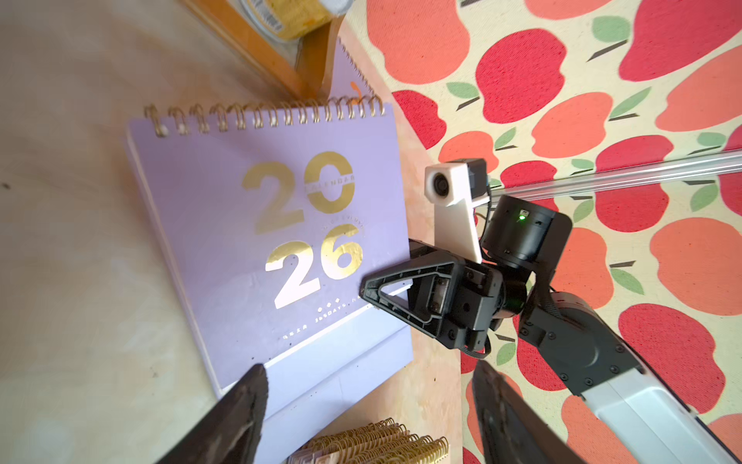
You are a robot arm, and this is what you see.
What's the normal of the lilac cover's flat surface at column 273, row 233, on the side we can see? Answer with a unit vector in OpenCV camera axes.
(0.57, 0.19, -0.80)
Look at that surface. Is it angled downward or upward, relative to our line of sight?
Downward
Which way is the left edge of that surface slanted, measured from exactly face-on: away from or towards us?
Towards us
